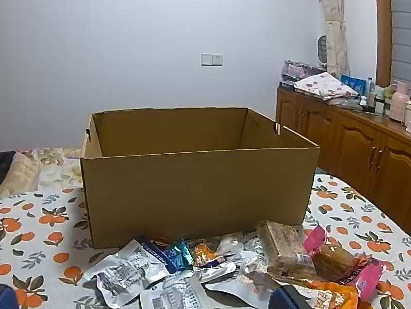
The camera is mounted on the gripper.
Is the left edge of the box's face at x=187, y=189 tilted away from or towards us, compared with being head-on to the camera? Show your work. Normal (right, down, forward): (0.30, 0.38, -0.87)
Result: towards us
